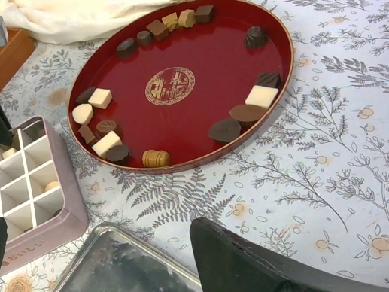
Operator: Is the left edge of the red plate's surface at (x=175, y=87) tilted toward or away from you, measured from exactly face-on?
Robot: Away
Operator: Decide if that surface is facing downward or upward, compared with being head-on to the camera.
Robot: Up
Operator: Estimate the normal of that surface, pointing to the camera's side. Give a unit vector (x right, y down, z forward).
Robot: (-0.18, -0.57, -0.80)
